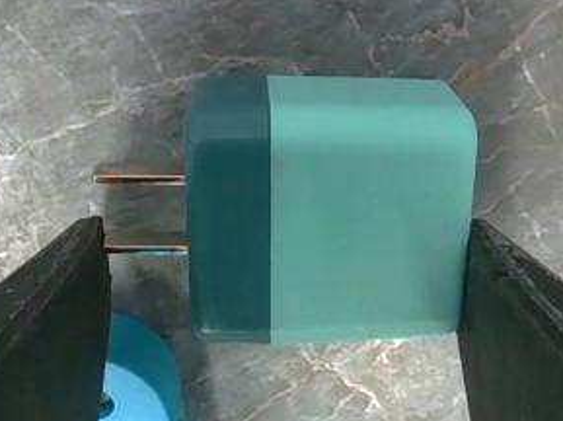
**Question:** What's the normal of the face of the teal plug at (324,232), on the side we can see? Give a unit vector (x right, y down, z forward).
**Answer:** (0.03, 0.33, -0.94)

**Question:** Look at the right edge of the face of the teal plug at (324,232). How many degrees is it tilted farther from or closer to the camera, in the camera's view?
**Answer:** farther by 5 degrees

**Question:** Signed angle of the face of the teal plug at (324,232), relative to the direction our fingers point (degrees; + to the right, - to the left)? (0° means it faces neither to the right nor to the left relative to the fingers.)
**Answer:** 3

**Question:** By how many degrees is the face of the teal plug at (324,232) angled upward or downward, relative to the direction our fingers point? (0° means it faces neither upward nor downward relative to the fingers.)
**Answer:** up by 36 degrees

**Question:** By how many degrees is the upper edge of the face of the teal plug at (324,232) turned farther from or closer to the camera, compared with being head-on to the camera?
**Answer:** closer by 21 degrees

